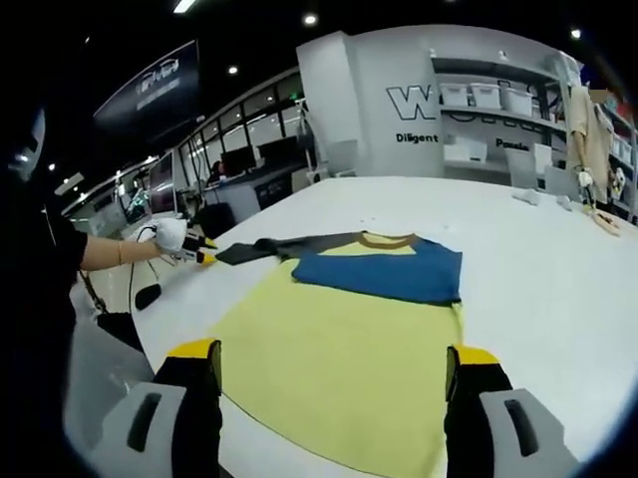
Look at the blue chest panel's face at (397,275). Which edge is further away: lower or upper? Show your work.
Normal (right, down, forward): [-0.20, -0.88, -0.43]
Result: The upper edge
